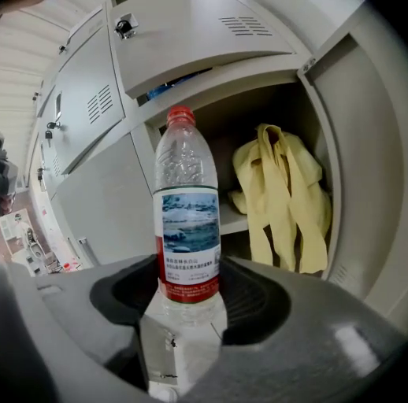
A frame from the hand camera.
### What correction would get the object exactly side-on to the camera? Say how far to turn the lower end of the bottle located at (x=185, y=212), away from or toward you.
Turn it 7° away from me.

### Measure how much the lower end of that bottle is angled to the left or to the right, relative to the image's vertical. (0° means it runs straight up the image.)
2° right.

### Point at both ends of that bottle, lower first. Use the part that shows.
(x=190, y=325) and (x=181, y=106)

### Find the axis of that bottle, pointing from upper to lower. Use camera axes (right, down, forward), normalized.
(0.06, 0.99, -0.14)

